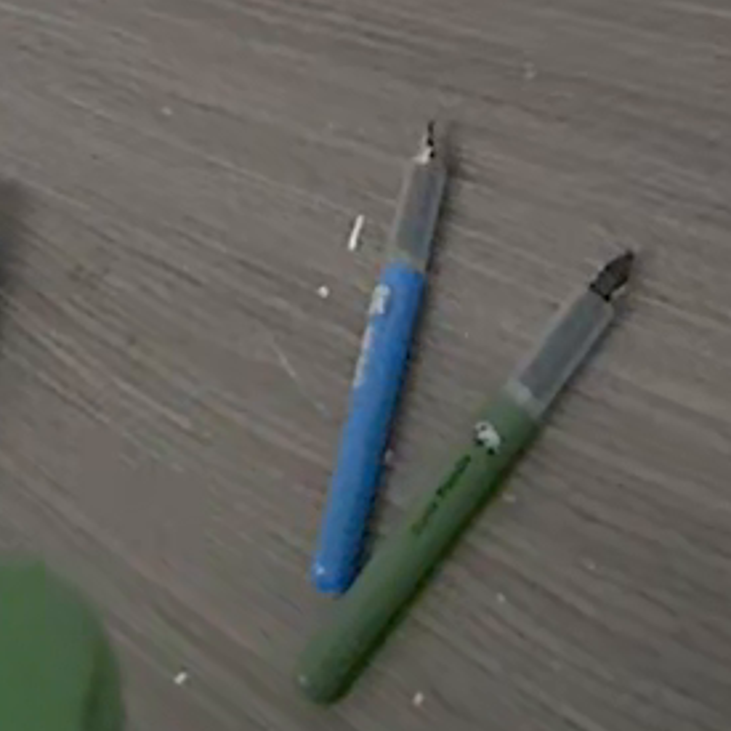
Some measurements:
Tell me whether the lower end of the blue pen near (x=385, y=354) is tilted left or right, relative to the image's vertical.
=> left
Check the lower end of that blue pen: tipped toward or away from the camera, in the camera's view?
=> toward the camera
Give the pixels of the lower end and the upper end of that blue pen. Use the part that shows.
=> (x=328, y=595) and (x=439, y=123)
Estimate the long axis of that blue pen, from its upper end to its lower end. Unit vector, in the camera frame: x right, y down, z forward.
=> (-0.25, 0.87, -0.43)
